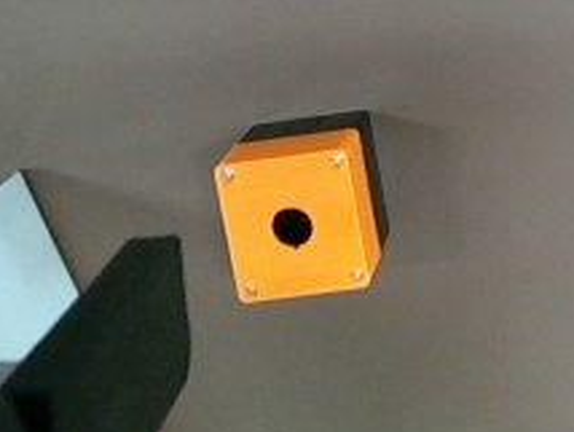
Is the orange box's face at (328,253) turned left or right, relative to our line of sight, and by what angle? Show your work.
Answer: Normal (right, down, forward): x=-0.25, y=0.39, z=-0.88
Result: 14 degrees left.
